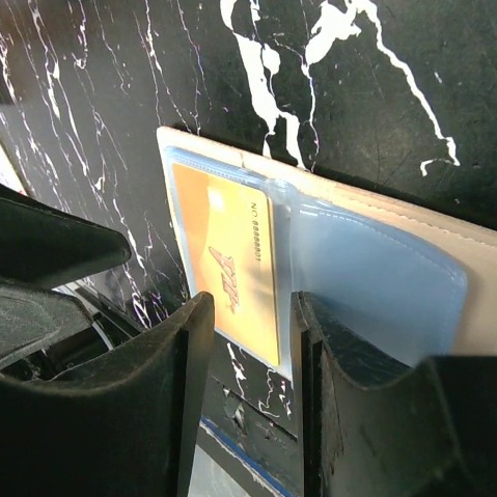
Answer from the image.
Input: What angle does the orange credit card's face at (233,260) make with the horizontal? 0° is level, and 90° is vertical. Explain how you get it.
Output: Normal (right, down, forward): (-0.71, 0.42, -0.56)
Up: (-0.75, 0.41, -0.52)
Result: 3 deg
